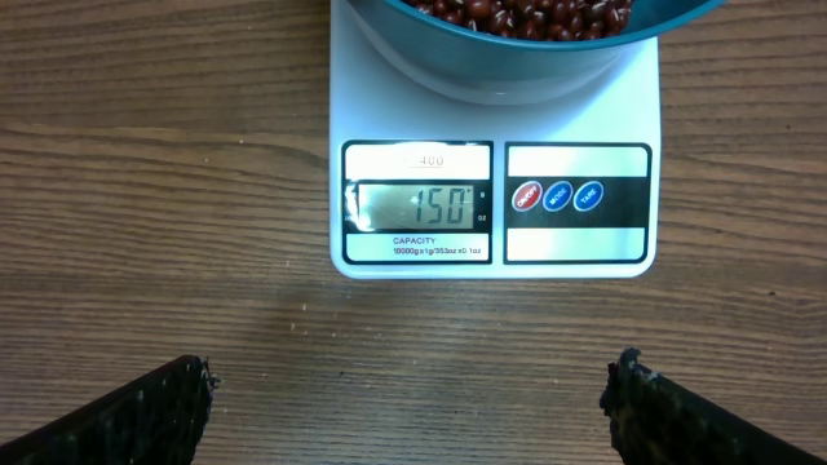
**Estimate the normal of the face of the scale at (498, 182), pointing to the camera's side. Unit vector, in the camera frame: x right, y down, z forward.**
[0.02, 0.05, -1.00]

